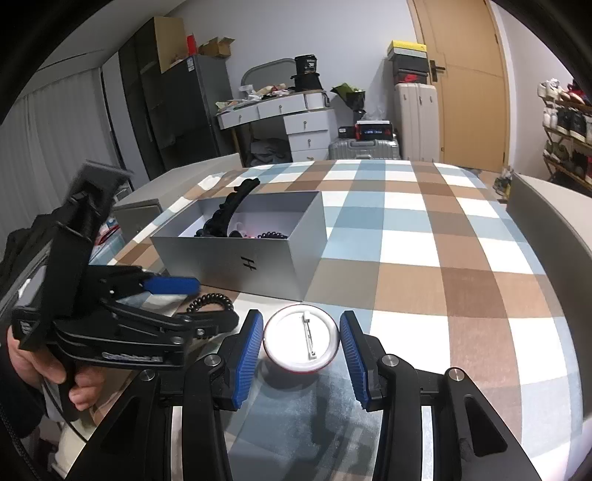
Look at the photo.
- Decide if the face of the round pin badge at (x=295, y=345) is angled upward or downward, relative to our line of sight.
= Up
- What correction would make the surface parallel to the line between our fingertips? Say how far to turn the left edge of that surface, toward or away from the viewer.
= Turn it toward the viewer by 2 degrees
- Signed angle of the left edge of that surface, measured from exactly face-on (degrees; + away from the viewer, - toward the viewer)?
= 4
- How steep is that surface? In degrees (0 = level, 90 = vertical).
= 15 degrees
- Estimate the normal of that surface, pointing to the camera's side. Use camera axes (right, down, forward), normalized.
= [-0.05, -0.69, -0.72]
